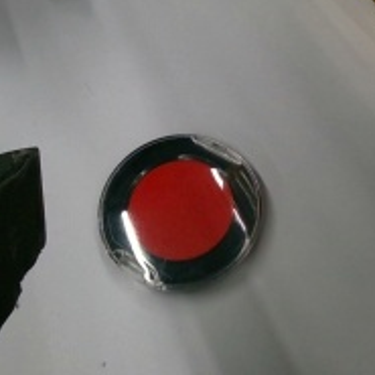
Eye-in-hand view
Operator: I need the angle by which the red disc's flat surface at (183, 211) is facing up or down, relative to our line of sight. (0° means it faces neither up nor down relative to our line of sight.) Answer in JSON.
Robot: {"direction": "up", "degrees": 22}
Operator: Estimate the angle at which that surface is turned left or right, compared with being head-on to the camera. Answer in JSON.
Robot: {"direction": "left", "degrees": 11}
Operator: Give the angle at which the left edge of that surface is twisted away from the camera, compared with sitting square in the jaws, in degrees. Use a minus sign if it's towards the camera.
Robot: 9
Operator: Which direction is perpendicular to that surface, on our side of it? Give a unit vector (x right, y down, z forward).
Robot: [-0.16, -0.41, -0.90]
